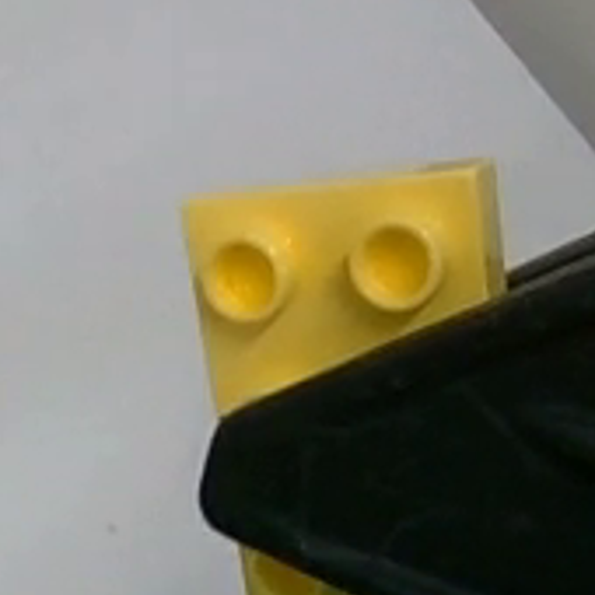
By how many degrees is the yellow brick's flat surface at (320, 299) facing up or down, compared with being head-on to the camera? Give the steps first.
Normal (right, down, forward): x=-0.28, y=0.05, z=-0.96
Result: down by 3 deg
